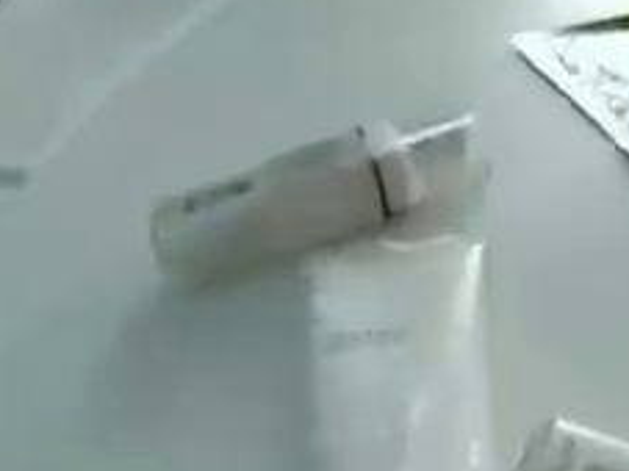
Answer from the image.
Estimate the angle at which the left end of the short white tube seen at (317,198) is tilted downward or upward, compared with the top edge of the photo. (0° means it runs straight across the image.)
18 deg downward
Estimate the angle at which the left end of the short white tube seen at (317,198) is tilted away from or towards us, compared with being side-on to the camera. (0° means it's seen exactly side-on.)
3 deg towards us
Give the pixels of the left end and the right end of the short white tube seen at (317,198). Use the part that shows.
(156,256) and (481,152)
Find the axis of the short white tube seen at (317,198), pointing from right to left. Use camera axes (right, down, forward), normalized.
x=-0.95, y=0.31, z=-0.02
